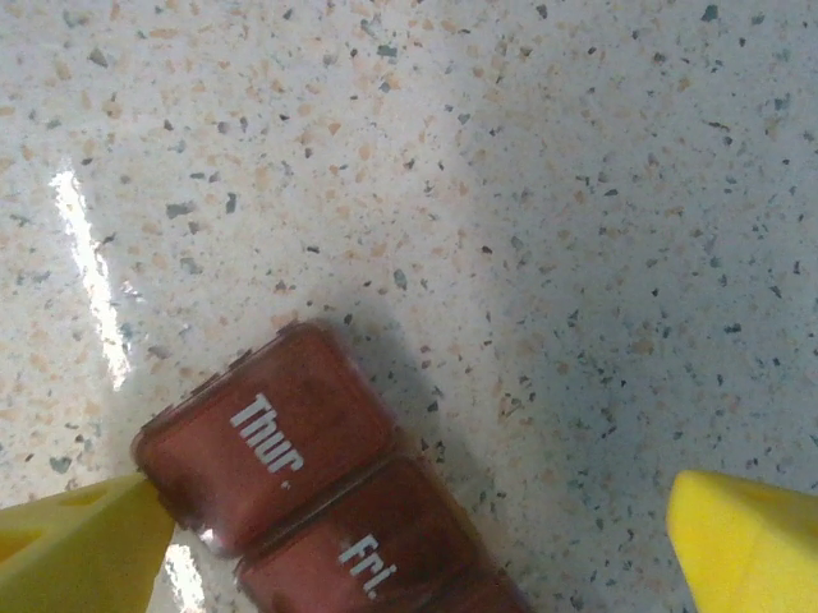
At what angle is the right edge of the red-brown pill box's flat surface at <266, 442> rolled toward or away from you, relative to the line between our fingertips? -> away by 8°
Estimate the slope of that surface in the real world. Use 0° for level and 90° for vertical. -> 3°
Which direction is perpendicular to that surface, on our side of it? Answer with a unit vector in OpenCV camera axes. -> [0.12, 0.05, -0.99]
